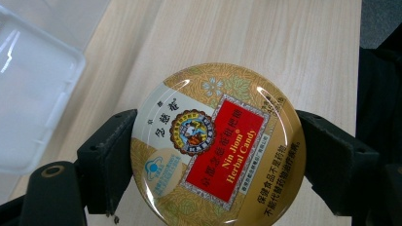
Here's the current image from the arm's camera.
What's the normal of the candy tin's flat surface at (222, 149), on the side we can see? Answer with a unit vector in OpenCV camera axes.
x=0.03, y=-0.13, z=-0.99
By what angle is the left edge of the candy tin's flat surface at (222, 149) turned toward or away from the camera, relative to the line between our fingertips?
0°.
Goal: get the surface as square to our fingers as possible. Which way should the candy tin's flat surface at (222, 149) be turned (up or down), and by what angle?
Turn it down by 26°.
